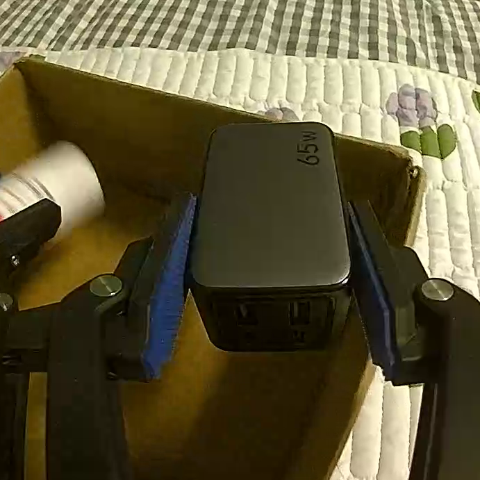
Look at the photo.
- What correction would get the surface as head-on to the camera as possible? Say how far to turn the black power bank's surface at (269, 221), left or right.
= Turn it 4 deg right.
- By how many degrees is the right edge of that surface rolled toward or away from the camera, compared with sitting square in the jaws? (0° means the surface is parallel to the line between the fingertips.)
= 3 deg toward.
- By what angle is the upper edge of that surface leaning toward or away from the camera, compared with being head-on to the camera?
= 39 deg away.
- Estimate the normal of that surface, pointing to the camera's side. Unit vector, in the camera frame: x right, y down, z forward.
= [-0.10, -0.60, -0.79]
